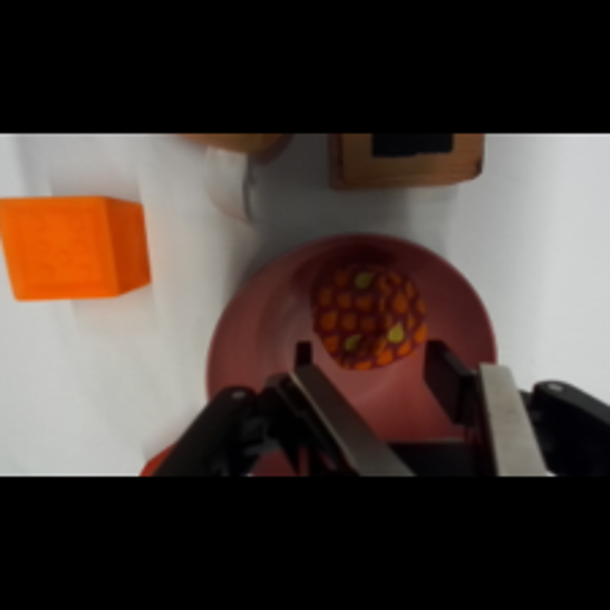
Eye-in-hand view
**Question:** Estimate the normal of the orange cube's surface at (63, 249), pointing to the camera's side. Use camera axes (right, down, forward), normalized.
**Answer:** [0.09, 0.24, -0.97]

